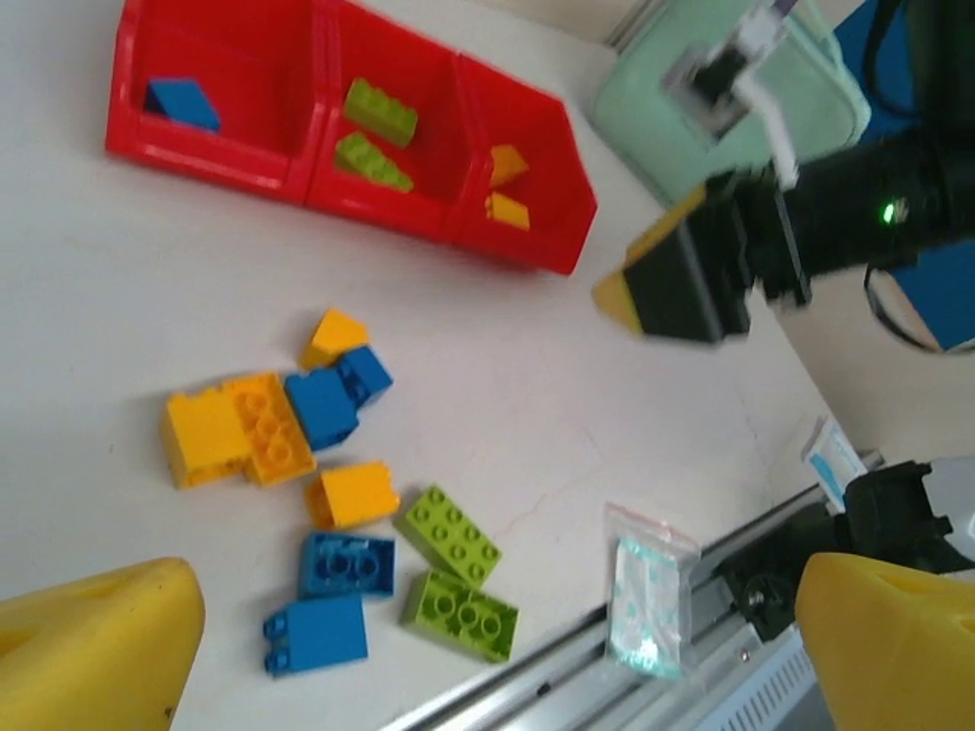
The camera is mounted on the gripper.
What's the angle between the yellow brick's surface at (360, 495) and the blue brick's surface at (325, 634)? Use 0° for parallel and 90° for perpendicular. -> 1 degree
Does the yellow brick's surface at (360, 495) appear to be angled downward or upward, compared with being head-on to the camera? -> upward
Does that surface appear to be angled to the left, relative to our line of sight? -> no
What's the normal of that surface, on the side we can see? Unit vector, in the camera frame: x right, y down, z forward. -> [0.51, -0.44, -0.74]
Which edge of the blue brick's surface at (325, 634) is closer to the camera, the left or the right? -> the left edge
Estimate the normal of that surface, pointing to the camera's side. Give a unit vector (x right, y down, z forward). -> [0.51, -0.45, -0.73]
